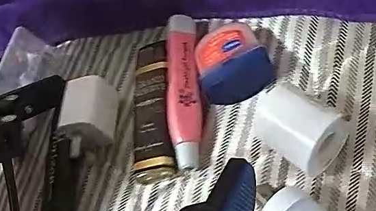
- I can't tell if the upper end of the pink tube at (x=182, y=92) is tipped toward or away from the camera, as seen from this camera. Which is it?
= Away from the camera
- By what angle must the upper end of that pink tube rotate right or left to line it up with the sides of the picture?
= Turn it 3 degrees right
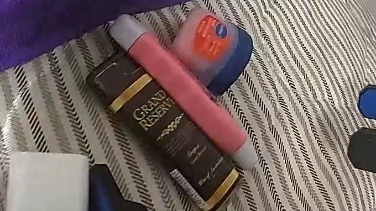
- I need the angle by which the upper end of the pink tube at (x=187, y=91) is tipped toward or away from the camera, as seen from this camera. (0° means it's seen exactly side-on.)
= 3 degrees toward the camera
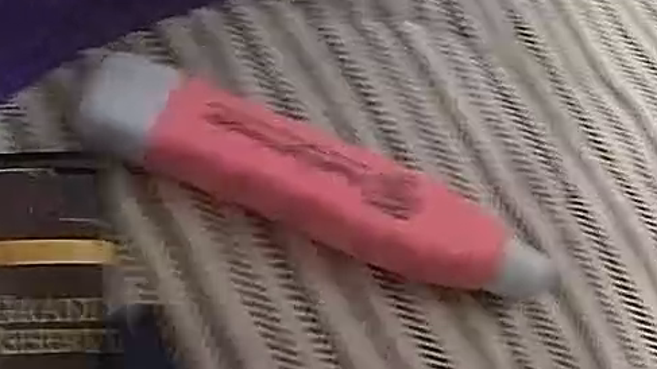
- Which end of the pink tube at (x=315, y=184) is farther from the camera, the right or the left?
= The right end
